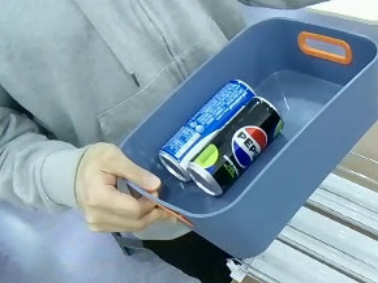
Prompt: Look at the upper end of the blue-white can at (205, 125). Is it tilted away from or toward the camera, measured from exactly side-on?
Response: Away.

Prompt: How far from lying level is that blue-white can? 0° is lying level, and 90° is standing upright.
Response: 2°.

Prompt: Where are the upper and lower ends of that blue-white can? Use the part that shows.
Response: (246, 83) and (165, 168)

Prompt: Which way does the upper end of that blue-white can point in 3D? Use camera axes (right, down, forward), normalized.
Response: (0.66, -0.70, 0.27)

